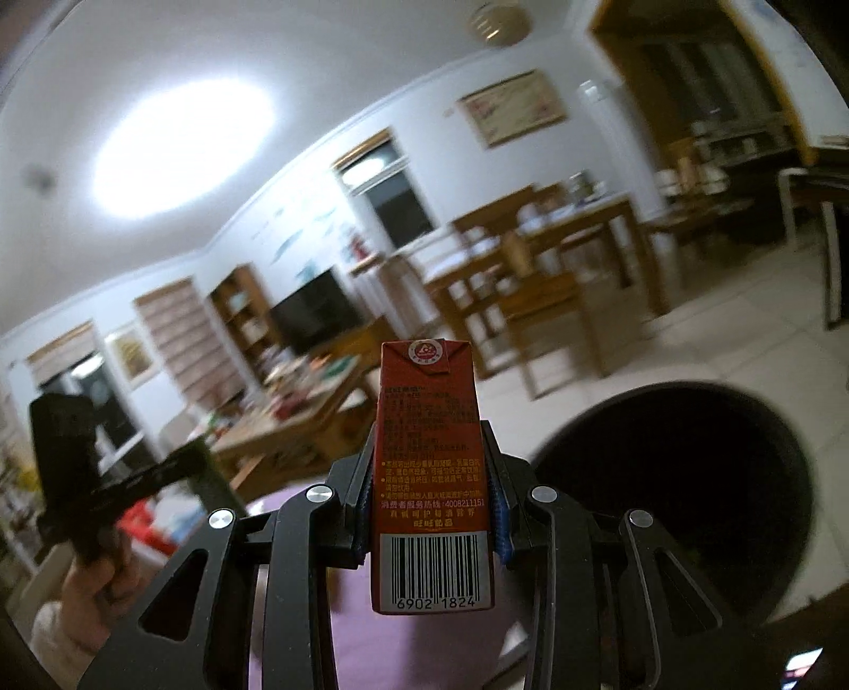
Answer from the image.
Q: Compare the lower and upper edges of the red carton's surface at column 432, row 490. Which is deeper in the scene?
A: The upper edge.
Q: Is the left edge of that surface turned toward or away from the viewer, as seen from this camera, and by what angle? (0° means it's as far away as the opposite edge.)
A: 2 deg toward the viewer.
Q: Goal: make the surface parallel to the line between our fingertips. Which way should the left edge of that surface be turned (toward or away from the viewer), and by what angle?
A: Turn it 1 deg away from the viewer.
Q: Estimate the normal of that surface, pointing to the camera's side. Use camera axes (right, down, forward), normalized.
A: [0.02, -0.57, -0.82]
